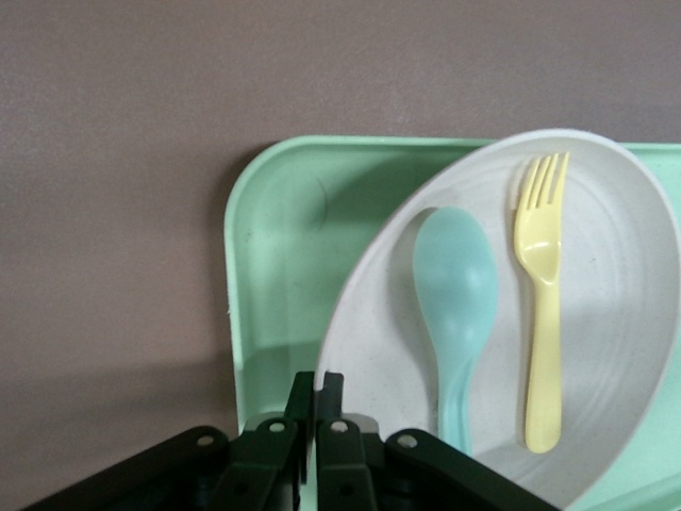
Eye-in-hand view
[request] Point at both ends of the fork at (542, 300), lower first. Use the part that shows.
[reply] (550, 454) and (535, 156)
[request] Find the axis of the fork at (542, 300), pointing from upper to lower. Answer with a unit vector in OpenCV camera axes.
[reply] x=0.20, y=0.93, z=0.31
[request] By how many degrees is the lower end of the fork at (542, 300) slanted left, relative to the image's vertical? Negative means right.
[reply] -3
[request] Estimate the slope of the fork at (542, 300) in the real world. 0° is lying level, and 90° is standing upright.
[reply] 2 degrees.
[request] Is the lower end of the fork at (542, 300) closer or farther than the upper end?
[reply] Farther.
